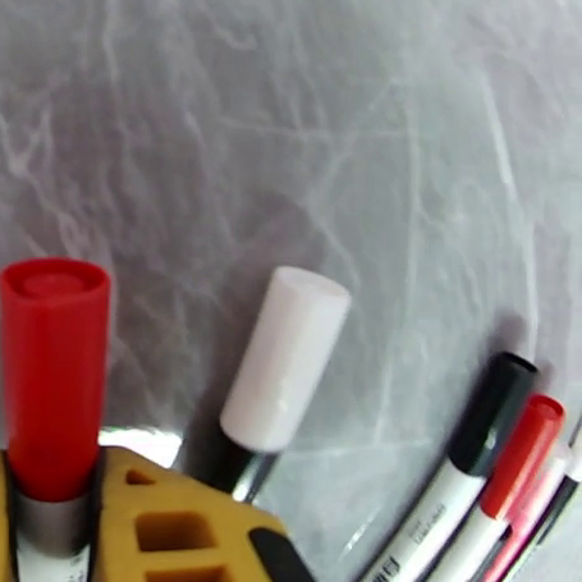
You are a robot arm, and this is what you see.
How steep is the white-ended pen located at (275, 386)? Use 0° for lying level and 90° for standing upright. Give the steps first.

Ends: upper (317, 274); lower (224, 494)
Axis, lower to upper (right, down, forward): x=0.33, y=-0.94, z=-0.04
Up: x=0.38, y=0.35, z=-0.86
Result: 10 degrees

